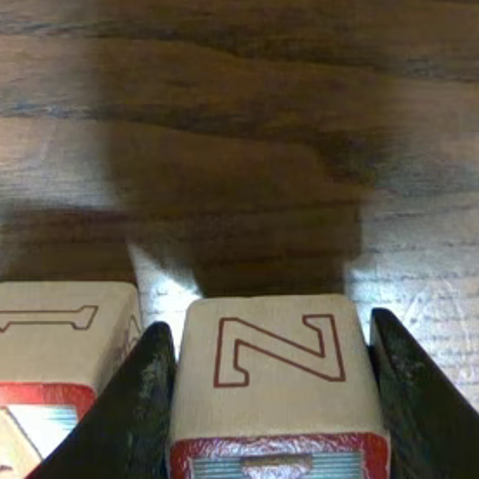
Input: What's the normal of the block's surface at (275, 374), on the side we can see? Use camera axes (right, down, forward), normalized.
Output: x=-0.01, y=-0.80, z=-0.60
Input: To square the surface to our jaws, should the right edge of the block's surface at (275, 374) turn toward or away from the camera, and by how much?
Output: 0°
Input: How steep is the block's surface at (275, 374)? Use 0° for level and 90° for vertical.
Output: 78°
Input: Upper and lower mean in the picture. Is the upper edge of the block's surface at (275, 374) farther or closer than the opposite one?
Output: farther
